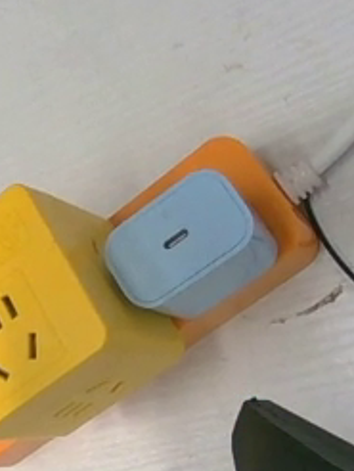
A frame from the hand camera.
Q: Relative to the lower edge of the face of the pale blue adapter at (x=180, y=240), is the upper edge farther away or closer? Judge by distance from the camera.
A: farther away
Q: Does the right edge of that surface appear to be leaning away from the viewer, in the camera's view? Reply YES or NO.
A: NO
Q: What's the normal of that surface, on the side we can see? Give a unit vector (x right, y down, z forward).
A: x=-0.26, y=-0.16, z=-0.95
